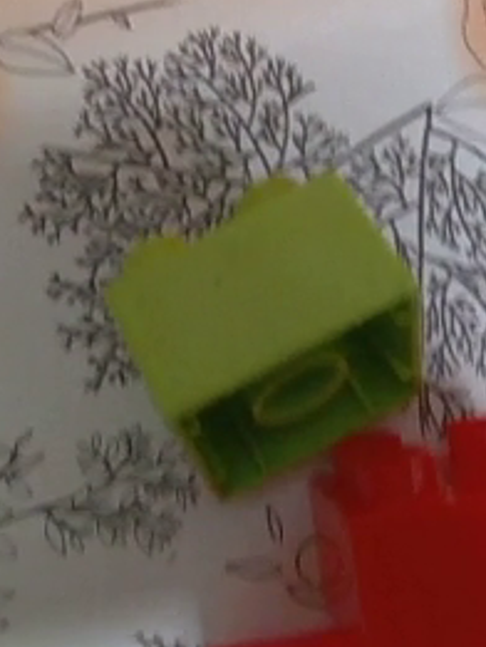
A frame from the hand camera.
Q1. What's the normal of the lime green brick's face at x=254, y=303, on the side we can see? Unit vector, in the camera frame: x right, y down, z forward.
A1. [-0.28, -0.23, -0.93]

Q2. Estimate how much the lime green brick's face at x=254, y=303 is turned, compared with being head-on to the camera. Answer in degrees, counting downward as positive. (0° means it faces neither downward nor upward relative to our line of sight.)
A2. -15

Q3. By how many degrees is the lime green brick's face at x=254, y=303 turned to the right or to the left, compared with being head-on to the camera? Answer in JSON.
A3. {"direction": "left", "degrees": 16}

